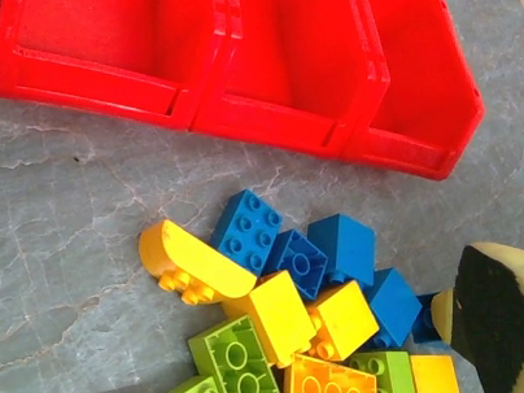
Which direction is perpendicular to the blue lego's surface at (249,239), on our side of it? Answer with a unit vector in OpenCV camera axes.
(0.56, -0.31, -0.77)
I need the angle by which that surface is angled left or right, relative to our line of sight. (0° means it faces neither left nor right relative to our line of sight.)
right by 34 deg
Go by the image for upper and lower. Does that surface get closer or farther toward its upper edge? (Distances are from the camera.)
farther
